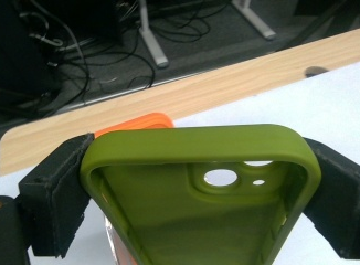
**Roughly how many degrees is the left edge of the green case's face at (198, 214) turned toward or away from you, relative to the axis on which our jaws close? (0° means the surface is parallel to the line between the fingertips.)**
Away from me by 2 degrees

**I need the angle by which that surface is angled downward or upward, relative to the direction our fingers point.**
Downward by 20 degrees

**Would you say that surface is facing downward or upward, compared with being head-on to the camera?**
Downward

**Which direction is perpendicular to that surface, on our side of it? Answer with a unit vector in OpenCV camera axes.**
(-0.01, 0.60, -0.80)

